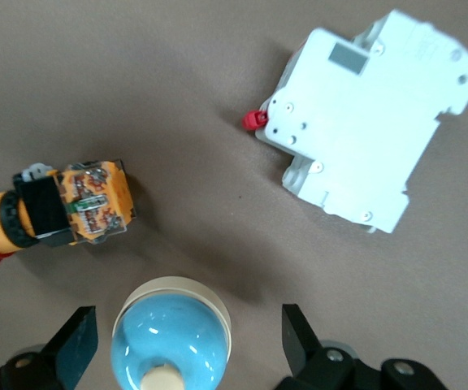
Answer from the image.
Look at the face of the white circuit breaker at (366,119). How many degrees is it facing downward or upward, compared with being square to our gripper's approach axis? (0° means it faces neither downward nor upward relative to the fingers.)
3° downward.
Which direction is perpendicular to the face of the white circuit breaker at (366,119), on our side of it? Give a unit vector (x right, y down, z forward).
[0.05, 0.17, -0.98]
